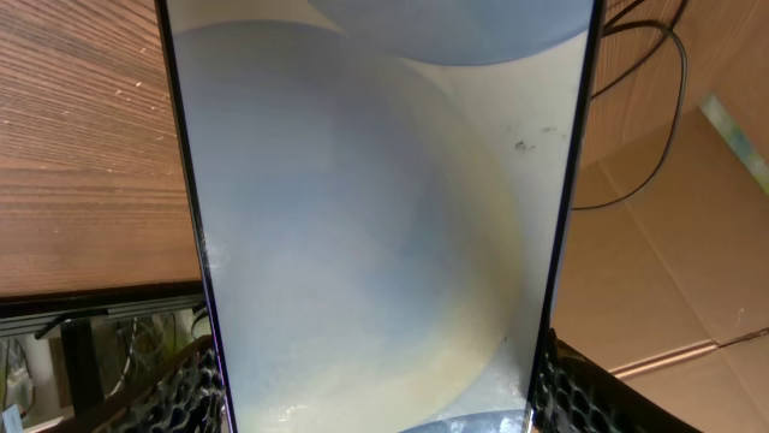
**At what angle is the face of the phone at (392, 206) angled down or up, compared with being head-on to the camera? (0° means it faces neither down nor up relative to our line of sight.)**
16° down

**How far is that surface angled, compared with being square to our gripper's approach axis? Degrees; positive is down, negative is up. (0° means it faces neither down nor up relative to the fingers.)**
-9

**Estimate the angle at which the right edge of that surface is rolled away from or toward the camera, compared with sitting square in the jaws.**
1° away from the camera

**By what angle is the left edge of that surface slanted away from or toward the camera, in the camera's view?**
2° toward the camera

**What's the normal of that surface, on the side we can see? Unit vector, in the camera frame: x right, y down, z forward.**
[0.02, 0.30, -0.95]

